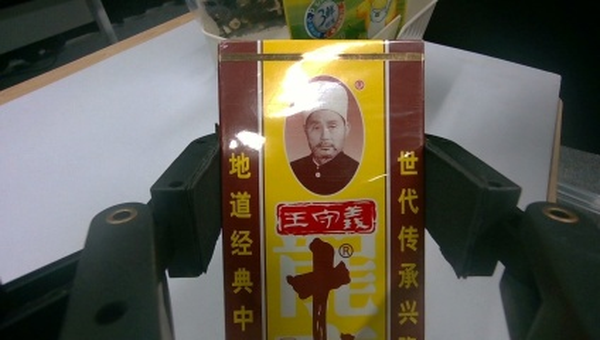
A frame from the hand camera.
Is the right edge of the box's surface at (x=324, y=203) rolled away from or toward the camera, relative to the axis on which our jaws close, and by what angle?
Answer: 2 degrees away from the camera.
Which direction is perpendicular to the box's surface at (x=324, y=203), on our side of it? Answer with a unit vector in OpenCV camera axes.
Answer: [0.04, -0.02, -1.00]
